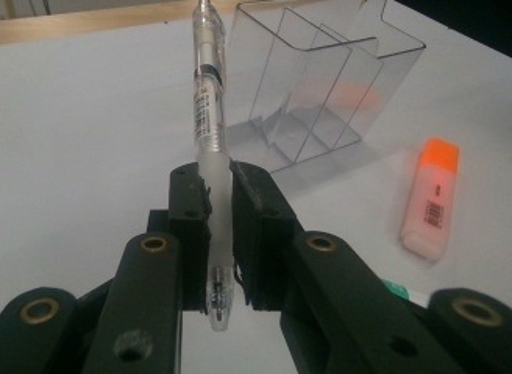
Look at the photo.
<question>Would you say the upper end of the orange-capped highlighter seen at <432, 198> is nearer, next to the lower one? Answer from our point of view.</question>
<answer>No.</answer>
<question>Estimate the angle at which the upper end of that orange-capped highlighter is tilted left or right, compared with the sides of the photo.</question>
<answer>12 degrees right.</answer>
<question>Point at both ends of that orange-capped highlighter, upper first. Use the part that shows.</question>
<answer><444, 138> and <419, 257></answer>
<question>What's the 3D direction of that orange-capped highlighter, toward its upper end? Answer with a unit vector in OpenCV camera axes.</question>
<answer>[0.42, -0.62, 0.67]</answer>
